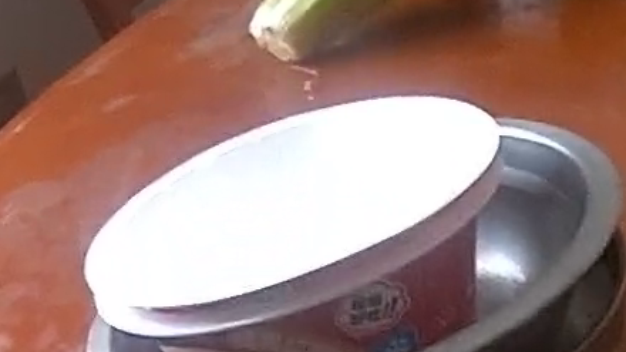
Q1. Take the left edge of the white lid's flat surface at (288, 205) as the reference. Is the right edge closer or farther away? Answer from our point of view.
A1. Closer.

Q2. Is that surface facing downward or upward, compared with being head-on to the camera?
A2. Up.

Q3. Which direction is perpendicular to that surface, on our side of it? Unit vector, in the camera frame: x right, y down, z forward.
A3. (-0.31, -0.88, -0.36)

